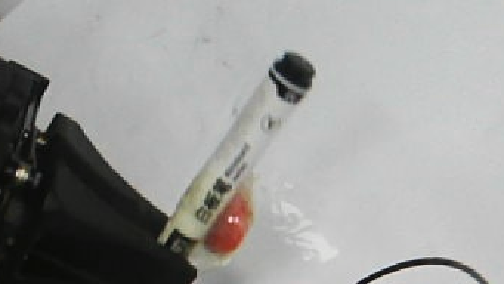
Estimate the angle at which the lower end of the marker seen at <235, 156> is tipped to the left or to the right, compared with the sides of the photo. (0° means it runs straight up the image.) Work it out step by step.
Ends: lower <171, 250>; upper <302, 57>
Result: to the left by 34 degrees
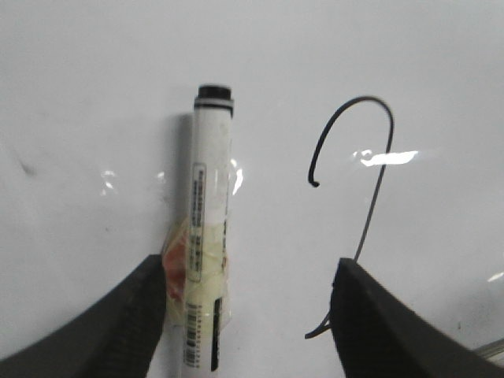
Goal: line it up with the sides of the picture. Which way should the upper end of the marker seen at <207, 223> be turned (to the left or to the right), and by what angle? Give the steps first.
Ends: upper <214, 85>; lower <198, 377>
Result: turn it to the left by 3 degrees
